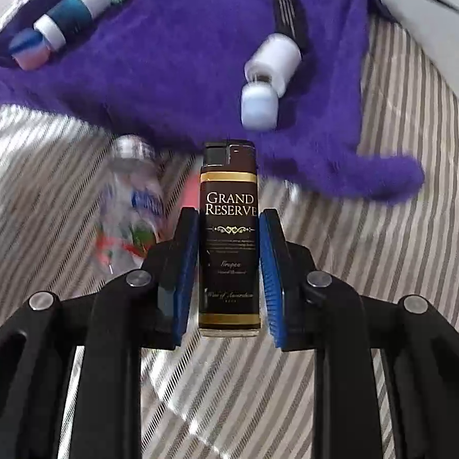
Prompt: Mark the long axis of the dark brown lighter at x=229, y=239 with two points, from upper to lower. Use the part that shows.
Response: x=230, y=140 and x=228, y=337

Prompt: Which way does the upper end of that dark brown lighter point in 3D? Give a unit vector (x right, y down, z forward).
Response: (0.01, -0.99, 0.16)

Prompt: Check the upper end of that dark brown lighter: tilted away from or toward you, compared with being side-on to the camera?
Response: away from me

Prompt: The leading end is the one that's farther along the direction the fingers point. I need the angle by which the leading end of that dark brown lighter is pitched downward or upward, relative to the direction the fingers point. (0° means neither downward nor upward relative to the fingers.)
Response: 49 degrees upward

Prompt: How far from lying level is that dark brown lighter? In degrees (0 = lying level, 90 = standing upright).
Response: 5 degrees

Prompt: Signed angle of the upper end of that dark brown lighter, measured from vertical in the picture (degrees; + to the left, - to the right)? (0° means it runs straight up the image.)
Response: 0

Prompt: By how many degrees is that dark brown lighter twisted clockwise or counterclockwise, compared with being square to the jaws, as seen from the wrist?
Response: 1 degree clockwise

